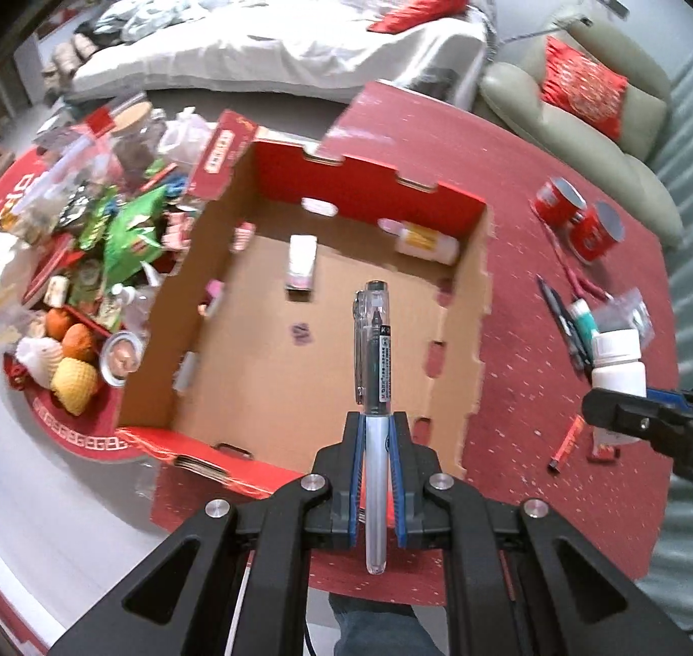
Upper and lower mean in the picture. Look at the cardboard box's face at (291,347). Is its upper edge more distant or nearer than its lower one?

more distant

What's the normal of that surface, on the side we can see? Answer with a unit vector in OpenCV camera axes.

x=0.10, y=-0.31, z=-0.95

